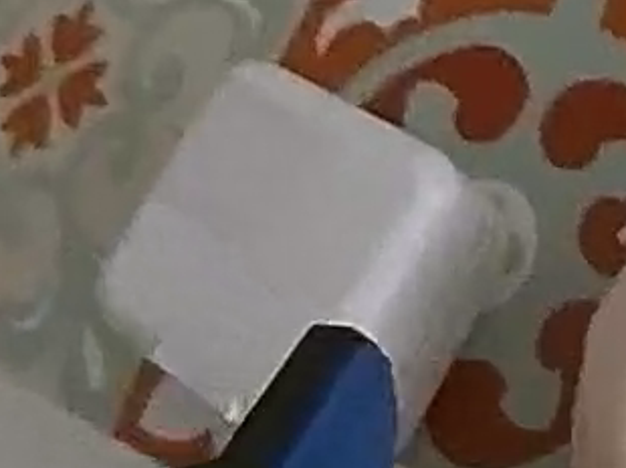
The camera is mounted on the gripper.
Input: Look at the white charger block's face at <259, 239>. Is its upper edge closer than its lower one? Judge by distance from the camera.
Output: nope
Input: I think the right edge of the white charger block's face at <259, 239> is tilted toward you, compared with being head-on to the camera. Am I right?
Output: yep
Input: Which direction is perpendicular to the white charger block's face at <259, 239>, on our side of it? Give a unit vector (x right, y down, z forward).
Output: x=-0.46, y=-0.32, z=-0.83
